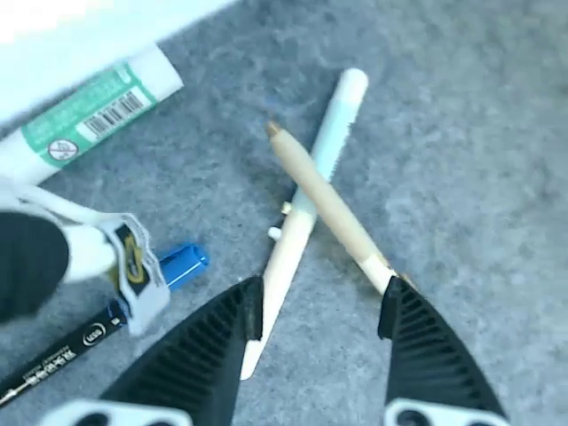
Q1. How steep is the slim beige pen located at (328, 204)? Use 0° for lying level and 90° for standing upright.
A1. 4°

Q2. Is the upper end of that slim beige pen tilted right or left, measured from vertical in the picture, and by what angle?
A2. left by 37°

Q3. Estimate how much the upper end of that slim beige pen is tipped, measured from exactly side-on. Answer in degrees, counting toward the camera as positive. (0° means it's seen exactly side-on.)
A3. 16

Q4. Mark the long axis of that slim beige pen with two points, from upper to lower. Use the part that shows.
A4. (268, 123) and (390, 287)

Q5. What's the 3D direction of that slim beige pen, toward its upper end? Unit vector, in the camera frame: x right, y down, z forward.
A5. [-0.60, -0.77, -0.21]

